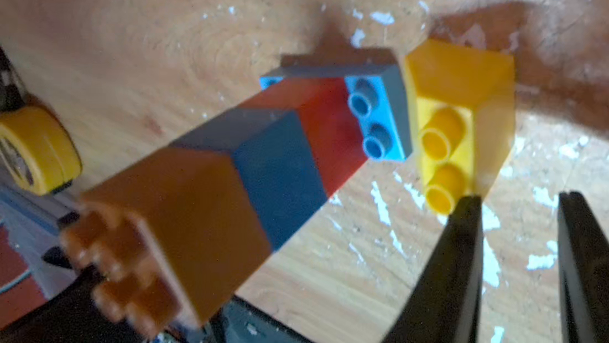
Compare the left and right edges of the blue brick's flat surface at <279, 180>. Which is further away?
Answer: Right
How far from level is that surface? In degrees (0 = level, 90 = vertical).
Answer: 89°
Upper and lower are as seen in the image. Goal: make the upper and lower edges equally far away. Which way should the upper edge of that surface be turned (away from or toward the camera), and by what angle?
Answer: Turn it away from the camera by 14°
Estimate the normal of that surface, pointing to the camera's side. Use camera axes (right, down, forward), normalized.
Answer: x=0.61, y=0.19, z=-0.77
